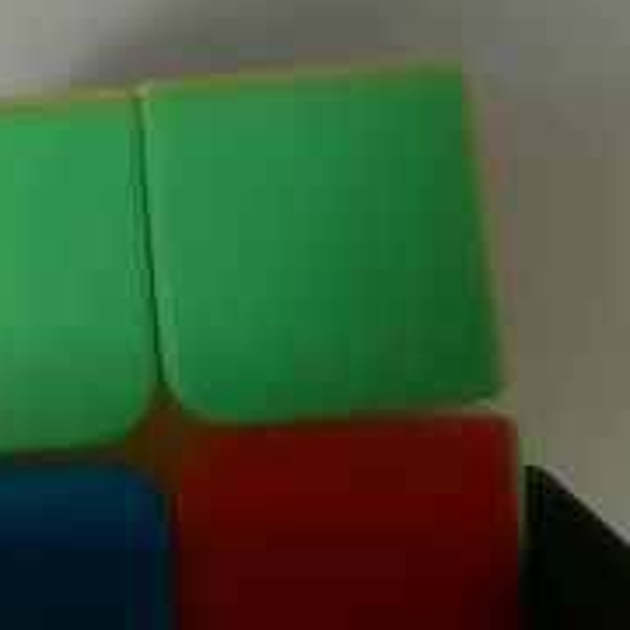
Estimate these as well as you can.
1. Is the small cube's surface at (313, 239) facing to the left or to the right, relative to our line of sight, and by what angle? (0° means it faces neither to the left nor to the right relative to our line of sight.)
8° right
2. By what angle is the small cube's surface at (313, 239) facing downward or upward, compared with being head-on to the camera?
5° up
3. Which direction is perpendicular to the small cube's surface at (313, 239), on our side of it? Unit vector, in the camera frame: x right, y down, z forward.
[0.13, -0.03, -0.99]
